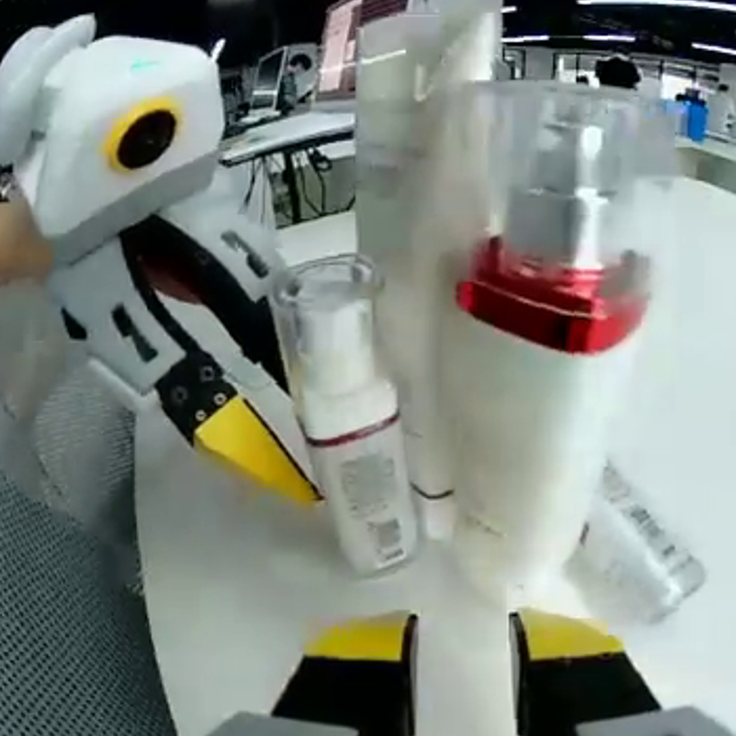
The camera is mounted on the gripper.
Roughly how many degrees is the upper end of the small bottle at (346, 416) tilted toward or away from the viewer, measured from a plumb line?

5° away from the viewer.

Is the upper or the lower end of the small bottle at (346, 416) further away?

The lower end.

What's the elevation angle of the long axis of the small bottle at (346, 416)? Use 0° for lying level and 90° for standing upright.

85°.

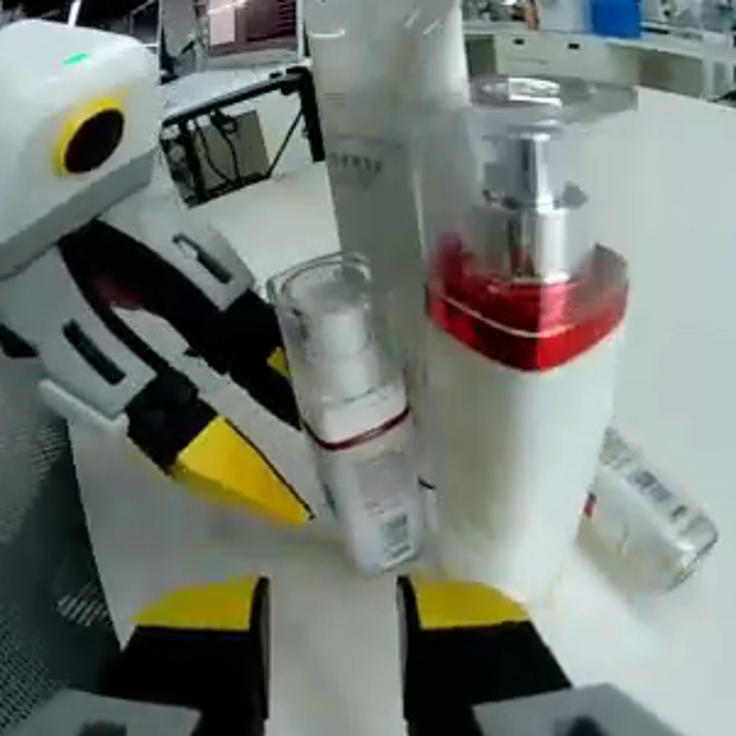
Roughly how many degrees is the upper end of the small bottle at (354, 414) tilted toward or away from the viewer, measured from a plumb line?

6° away from the viewer.

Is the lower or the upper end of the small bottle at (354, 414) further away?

The lower end.

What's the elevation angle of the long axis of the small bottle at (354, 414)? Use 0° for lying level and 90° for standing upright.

84°.

